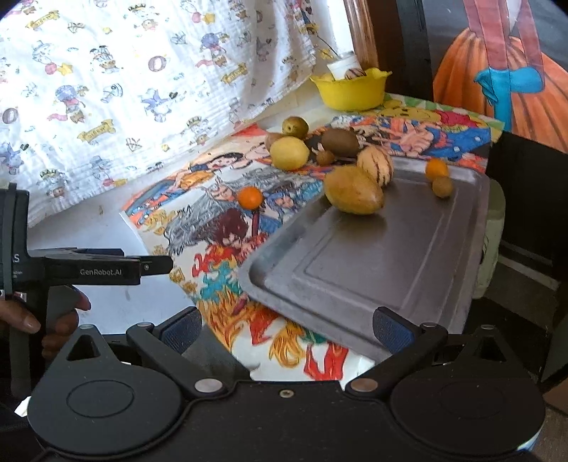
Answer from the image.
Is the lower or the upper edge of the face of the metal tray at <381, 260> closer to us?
Lower
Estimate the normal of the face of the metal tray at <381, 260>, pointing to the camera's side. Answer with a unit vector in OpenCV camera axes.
x=-0.23, y=-0.77, z=-0.59
